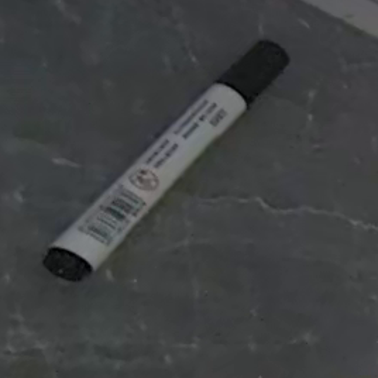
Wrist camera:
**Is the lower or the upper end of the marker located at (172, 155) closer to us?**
The lower end.

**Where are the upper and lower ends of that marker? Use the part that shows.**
(278, 45) and (55, 275)

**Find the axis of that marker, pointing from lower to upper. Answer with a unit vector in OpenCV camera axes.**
[0.51, -0.69, 0.51]

